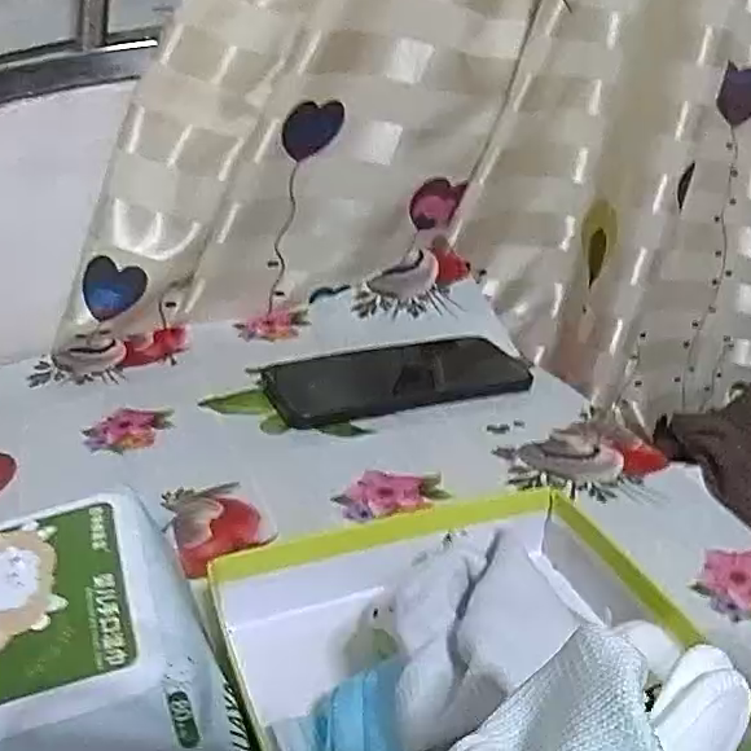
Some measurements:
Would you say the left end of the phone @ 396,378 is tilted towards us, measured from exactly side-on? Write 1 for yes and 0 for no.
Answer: 1
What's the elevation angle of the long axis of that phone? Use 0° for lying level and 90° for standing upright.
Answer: 1°
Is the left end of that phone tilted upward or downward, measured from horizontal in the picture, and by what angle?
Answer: Down by 9°
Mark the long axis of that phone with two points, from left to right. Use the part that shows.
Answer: 264,401 and 530,361
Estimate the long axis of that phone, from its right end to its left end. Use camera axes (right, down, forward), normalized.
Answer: [-0.93, 0.13, -0.35]
